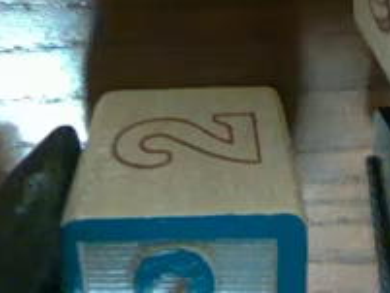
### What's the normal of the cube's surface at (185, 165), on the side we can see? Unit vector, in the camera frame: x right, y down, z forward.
[-0.04, -0.84, -0.55]

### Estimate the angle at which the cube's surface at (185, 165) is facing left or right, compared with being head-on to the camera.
4 deg left

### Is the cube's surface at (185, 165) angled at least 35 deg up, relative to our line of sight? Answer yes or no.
yes

